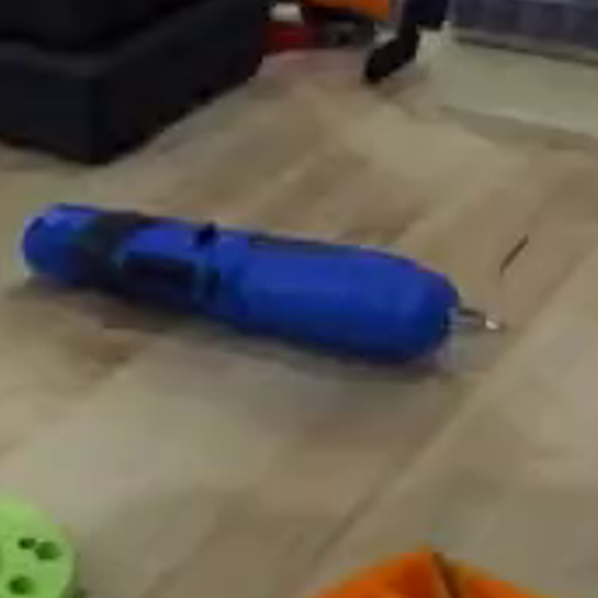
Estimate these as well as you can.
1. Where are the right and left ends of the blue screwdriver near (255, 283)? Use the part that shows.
(489, 334) and (26, 232)
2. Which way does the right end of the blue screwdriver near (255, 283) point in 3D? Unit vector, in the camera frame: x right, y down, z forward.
x=0.93, y=0.22, z=-0.29
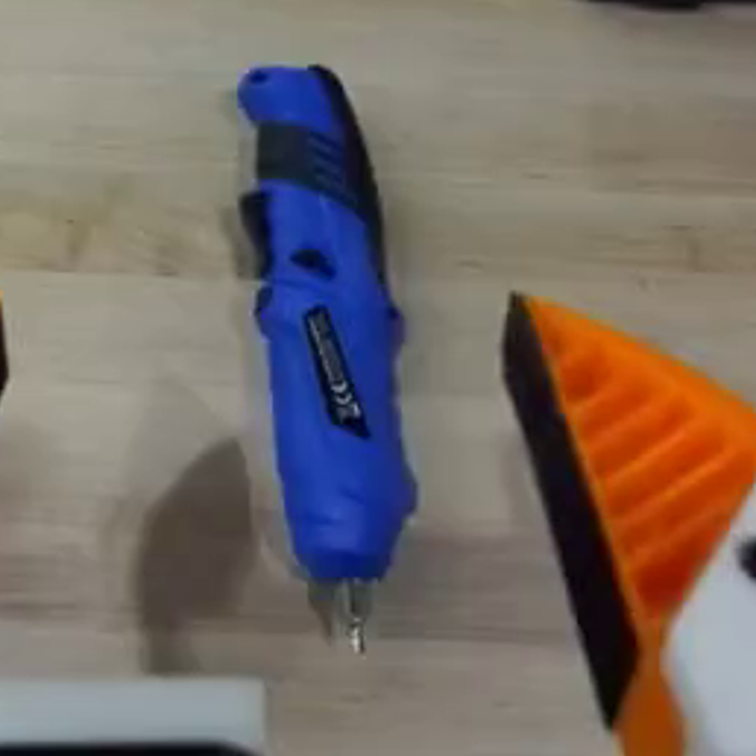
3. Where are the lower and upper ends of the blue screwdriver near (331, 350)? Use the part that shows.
(361, 651) and (302, 62)
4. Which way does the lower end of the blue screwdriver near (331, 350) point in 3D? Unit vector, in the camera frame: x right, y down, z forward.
x=0.11, y=0.96, z=-0.24
